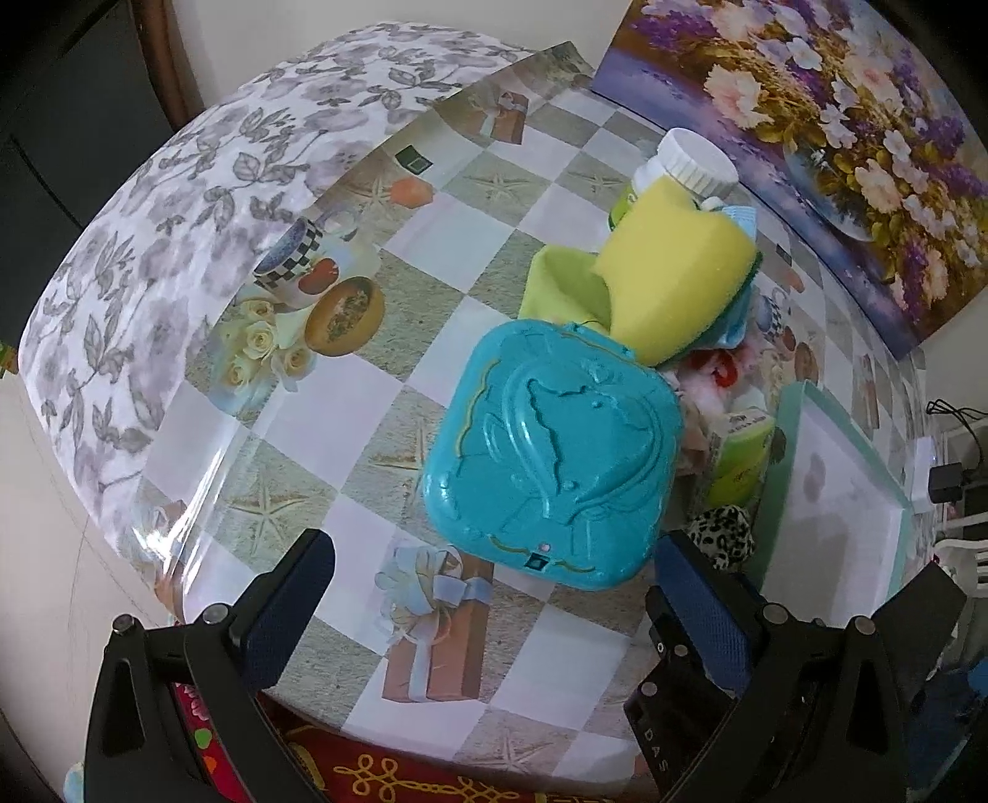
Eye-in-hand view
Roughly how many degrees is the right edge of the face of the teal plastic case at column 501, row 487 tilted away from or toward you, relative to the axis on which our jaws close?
Away by 5 deg.
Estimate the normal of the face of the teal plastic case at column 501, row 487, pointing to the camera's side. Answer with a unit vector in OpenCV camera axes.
[0.11, -0.21, -0.97]
